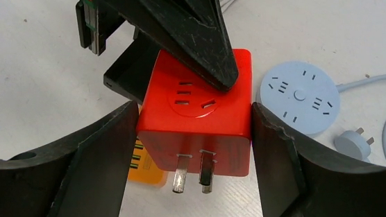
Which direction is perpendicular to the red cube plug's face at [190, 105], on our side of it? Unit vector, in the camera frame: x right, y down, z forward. (-0.14, -0.48, -0.86)
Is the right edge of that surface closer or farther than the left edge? closer
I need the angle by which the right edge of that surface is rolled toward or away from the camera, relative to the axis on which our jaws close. 6 deg toward
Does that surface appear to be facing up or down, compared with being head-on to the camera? up
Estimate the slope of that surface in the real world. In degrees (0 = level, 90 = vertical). 10 deg
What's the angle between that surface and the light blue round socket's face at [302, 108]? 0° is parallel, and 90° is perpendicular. 10 deg
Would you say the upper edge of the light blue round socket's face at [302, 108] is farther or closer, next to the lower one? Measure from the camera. farther
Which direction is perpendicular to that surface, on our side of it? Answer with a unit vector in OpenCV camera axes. (-0.05, -0.36, -0.93)
